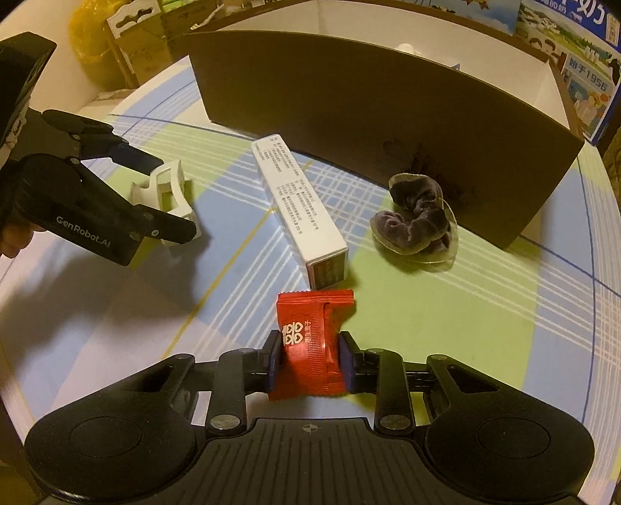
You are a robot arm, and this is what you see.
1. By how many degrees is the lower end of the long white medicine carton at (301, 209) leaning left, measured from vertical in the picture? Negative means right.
-29
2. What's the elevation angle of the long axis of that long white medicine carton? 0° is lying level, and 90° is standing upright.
0°
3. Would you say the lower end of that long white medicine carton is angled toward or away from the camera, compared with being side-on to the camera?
Toward the camera
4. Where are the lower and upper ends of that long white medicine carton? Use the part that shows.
(340, 281) and (262, 137)
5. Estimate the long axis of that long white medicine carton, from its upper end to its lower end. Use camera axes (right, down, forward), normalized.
x=0.39, y=0.77, z=-0.50
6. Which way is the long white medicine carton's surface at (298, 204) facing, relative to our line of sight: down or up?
Up
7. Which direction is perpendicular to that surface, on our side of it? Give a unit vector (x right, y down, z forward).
x=-0.06, y=-0.54, z=-0.84
